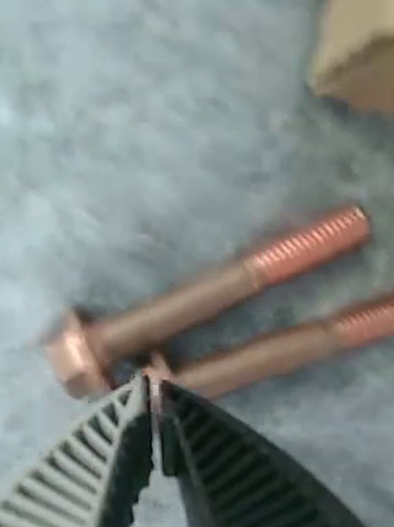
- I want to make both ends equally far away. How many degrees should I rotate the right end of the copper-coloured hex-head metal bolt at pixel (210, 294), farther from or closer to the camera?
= turn it closer to the camera by 2 degrees
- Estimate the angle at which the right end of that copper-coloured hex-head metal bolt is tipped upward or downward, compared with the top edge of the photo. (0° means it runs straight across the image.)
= up by 26 degrees
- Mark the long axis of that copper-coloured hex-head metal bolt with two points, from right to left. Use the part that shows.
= (366, 217) and (55, 371)
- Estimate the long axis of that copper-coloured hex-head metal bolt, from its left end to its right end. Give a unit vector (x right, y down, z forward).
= (0.90, -0.44, 0.04)
